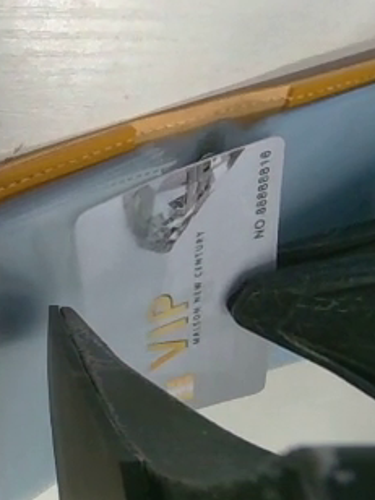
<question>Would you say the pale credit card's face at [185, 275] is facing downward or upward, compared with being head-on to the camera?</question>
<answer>Down.</answer>
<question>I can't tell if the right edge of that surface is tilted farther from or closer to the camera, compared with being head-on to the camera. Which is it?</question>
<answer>Farther.</answer>
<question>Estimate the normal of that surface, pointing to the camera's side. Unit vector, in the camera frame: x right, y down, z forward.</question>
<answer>[0.56, 0.49, -0.67]</answer>
